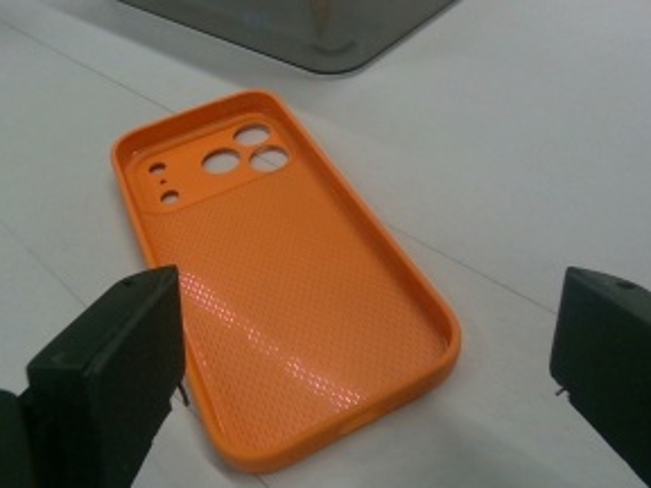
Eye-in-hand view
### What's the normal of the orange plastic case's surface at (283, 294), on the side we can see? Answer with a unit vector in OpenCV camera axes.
x=-0.08, y=-0.65, z=-0.75

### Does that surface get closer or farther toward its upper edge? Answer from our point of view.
Farther.

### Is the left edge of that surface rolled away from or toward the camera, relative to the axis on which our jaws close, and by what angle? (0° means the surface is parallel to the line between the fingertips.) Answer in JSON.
{"direction": "away", "degrees": 6}

